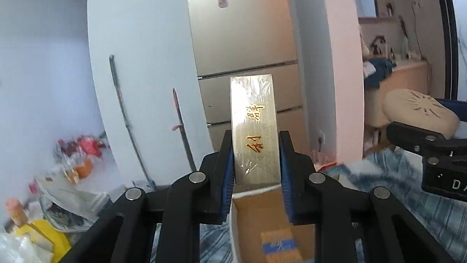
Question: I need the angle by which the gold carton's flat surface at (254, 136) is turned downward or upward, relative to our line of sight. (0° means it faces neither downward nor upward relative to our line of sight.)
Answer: 1 degree upward

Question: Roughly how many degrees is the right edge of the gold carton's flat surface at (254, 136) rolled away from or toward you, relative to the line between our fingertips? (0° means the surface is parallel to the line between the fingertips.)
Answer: 4 degrees toward me

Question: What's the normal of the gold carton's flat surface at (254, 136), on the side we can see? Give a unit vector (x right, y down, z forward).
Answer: [-0.16, -0.05, -0.99]

